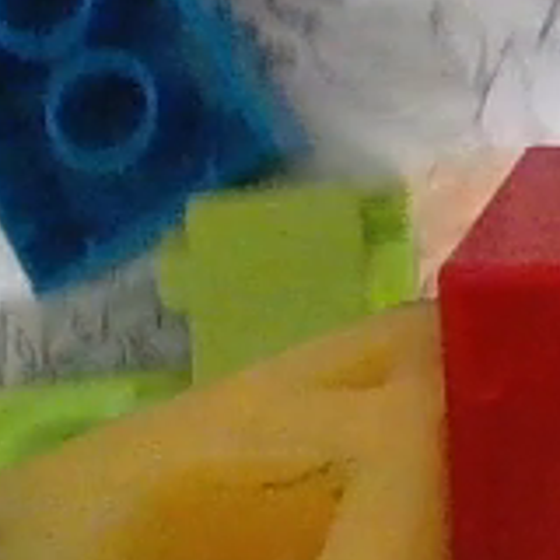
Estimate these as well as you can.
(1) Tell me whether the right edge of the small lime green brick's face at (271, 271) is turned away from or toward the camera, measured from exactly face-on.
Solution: toward
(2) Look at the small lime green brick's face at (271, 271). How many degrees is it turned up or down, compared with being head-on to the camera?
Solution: down by 4 degrees
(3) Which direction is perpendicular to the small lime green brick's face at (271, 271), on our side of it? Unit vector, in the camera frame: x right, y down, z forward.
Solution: x=-0.26, y=0.07, z=-0.96
